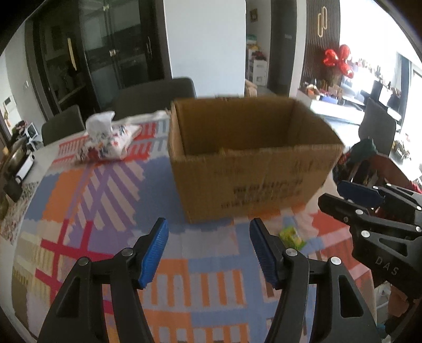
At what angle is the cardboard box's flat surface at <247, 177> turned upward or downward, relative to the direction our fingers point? 36 deg down
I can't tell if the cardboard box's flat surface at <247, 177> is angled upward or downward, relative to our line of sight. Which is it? down
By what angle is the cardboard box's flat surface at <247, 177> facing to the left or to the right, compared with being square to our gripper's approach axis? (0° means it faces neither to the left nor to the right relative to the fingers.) 9 deg right
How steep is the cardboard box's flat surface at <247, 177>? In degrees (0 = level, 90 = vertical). 87 deg
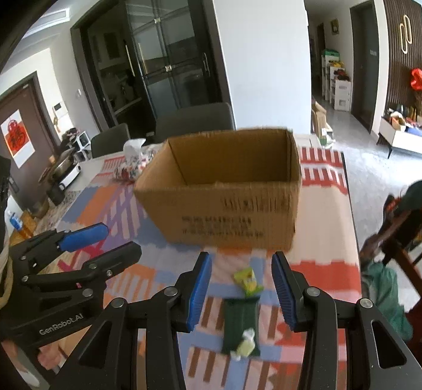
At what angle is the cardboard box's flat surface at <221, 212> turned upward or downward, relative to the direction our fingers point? 35 deg down
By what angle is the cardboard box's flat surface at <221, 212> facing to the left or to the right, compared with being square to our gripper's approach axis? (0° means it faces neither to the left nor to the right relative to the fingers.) 9 deg left
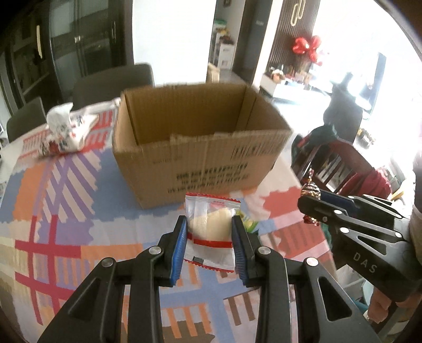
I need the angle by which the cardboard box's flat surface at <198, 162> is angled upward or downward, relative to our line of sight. 53 deg down
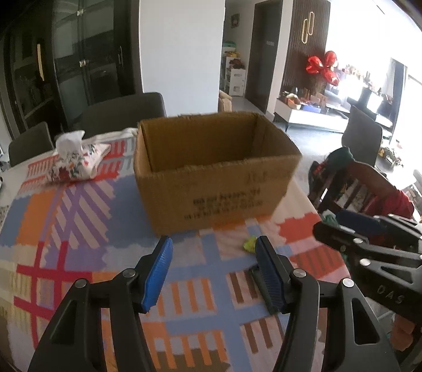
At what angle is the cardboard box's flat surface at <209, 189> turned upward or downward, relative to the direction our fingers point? 36 deg down
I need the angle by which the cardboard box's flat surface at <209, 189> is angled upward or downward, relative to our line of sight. 50 deg down
